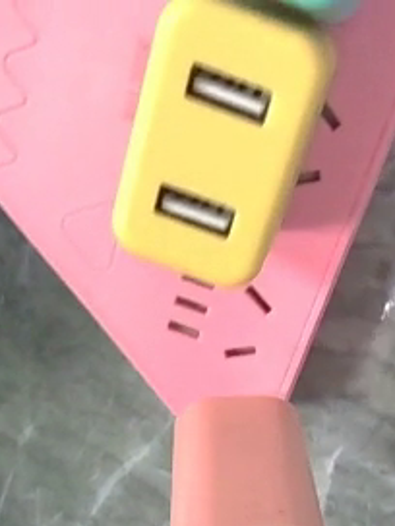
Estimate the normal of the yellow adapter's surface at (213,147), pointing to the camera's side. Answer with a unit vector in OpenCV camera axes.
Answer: x=-0.21, y=0.29, z=-0.93
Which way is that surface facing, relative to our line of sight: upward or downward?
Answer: down
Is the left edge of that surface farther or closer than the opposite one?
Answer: farther
